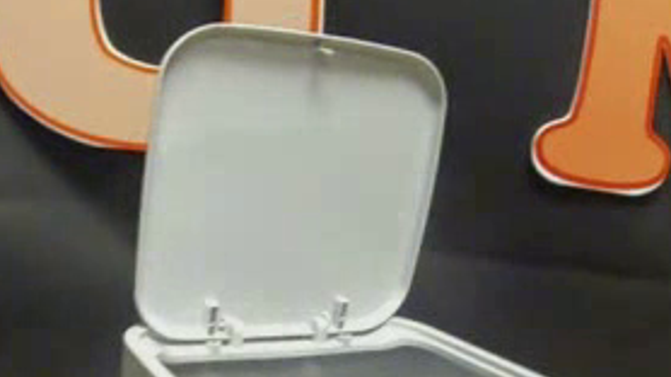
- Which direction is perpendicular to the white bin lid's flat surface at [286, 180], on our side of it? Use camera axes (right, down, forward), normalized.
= (0.54, 0.17, -0.83)
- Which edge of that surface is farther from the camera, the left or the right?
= The right edge.
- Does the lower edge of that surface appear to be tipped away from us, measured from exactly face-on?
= Yep.
